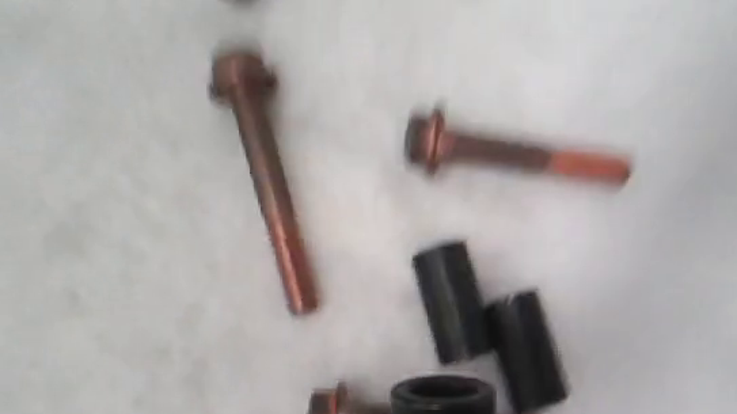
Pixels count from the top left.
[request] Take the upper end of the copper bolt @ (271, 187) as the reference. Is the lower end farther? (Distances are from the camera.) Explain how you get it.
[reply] Ends: lower (307, 313); upper (232, 50)
Axis, upper to lower (right, down, forward): x=0.26, y=0.96, z=-0.10
Result: no
